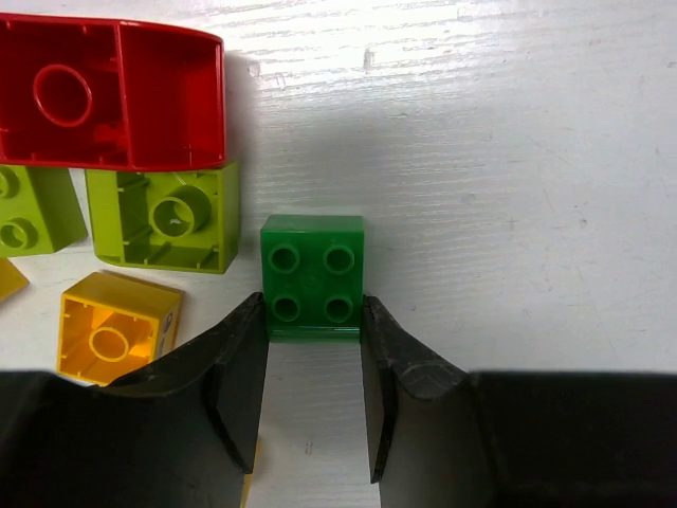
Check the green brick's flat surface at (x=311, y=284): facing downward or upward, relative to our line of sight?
Downward.
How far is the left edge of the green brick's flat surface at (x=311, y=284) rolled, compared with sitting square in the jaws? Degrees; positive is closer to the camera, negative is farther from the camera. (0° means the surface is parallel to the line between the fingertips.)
-1
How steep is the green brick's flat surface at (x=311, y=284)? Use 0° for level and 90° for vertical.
0 degrees.
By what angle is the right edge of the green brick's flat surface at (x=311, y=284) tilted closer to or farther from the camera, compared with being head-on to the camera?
Closer to the camera by 5 degrees.
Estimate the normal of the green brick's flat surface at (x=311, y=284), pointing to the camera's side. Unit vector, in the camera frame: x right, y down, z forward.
[-0.01, 0.33, -0.94]
